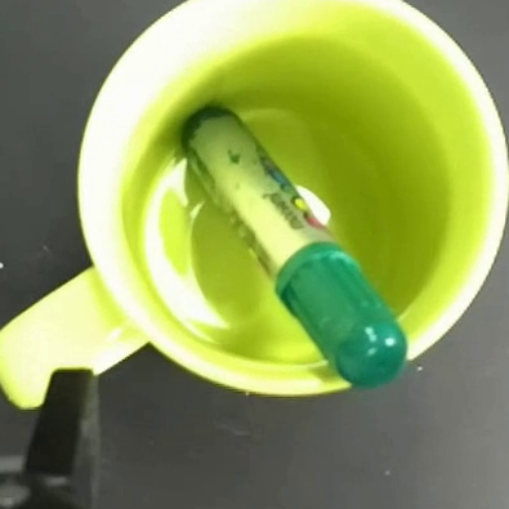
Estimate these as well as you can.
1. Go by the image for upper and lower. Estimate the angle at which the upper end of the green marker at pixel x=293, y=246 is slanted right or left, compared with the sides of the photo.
37° left
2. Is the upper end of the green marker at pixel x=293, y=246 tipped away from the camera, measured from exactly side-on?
yes
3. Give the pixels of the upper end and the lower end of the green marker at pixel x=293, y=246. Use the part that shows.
x=194, y=113 and x=392, y=380
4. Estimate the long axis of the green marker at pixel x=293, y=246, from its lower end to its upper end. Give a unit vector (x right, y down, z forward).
[-0.32, -0.48, 0.82]
